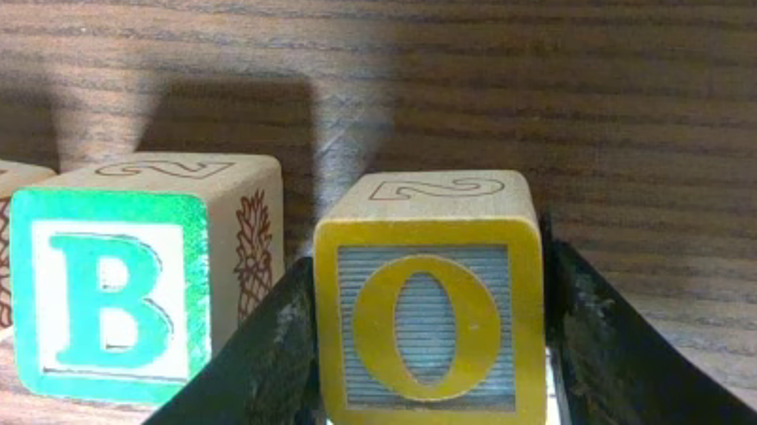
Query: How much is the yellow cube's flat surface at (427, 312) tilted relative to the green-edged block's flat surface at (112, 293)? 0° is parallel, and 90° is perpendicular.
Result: 4 degrees
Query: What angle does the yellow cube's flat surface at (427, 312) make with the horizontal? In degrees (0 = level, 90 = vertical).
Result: 5 degrees
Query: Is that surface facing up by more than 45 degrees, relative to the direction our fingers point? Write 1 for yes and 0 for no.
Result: 0
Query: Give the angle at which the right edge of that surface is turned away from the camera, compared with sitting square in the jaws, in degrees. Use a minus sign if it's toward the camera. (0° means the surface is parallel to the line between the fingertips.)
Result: -3
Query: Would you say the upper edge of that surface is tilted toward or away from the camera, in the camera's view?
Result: toward the camera
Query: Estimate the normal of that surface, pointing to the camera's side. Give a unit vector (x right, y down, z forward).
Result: [-0.12, 0.20, -0.97]
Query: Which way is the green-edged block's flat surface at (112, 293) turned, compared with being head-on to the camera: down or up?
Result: down
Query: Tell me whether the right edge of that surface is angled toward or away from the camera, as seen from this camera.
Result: toward the camera
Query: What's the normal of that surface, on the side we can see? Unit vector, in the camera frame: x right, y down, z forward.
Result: [-0.18, 0.25, -0.95]
